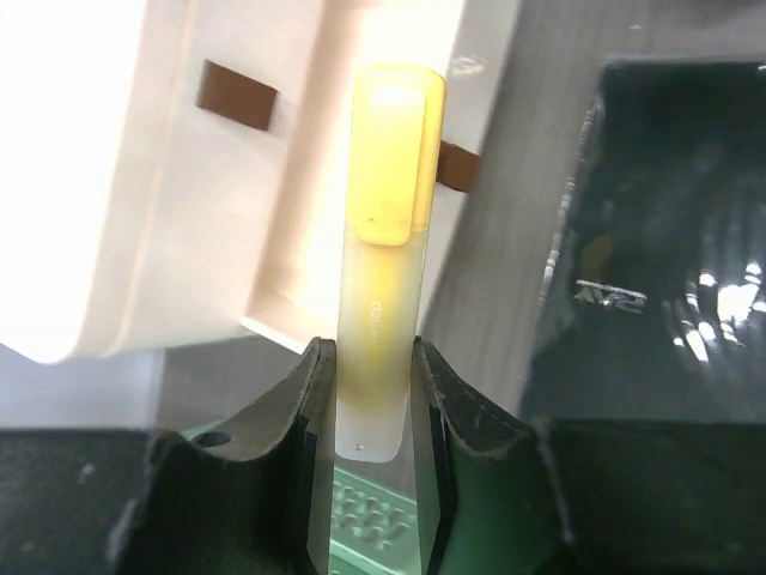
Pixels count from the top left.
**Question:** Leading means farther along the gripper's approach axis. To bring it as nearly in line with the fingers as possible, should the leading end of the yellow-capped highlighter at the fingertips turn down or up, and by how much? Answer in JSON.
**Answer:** {"turn": "down", "degrees": 60}

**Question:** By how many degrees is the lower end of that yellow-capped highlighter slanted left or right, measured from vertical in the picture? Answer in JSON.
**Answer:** {"direction": "left", "degrees": 5}

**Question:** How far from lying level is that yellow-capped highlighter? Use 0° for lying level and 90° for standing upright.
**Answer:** 15°.

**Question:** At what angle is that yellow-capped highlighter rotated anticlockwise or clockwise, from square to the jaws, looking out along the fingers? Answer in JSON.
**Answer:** {"direction": "clockwise", "degrees": 6}

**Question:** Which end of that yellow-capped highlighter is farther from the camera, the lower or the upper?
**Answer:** The lower end.

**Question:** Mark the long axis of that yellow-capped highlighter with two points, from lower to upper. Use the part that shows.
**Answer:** (365, 460) and (402, 64)

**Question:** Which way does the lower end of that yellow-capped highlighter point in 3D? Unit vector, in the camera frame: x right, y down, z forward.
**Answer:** [-0.09, 0.94, 0.34]

